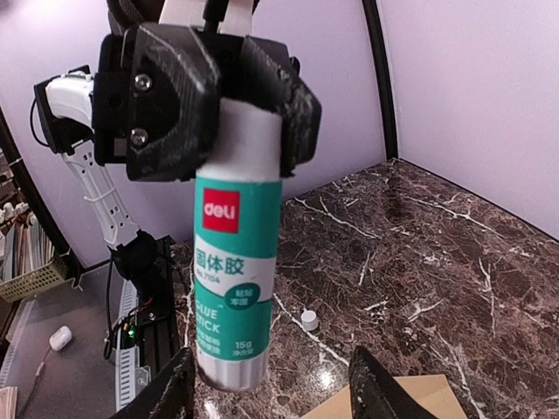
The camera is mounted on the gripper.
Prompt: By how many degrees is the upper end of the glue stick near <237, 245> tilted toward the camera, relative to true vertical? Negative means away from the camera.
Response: -12

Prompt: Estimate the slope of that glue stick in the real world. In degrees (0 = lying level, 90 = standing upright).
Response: 64°.

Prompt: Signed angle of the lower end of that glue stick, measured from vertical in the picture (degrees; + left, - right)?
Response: 3

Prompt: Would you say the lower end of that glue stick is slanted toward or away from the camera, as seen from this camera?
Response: Away.

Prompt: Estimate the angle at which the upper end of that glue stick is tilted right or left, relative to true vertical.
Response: Right by 24°.

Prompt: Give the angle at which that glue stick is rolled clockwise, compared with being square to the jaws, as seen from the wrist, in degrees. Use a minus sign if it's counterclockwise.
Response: 6

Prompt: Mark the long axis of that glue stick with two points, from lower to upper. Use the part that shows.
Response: <231, 390> and <248, 100>

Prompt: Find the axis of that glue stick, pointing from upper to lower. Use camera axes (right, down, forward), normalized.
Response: (-0.09, 0.98, 0.19)

